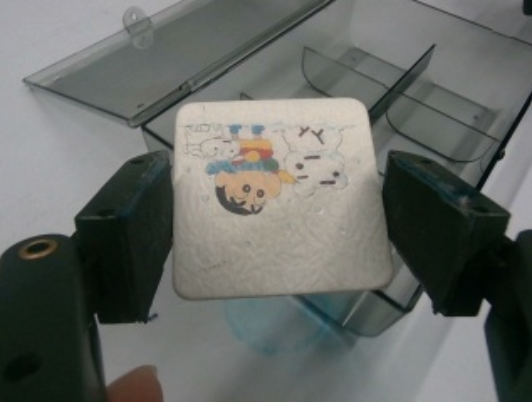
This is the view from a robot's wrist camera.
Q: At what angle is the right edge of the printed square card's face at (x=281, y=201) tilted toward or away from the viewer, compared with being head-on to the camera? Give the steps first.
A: Normal (right, down, forward): (0.03, -0.36, -0.93)
Result: 4 deg away from the viewer
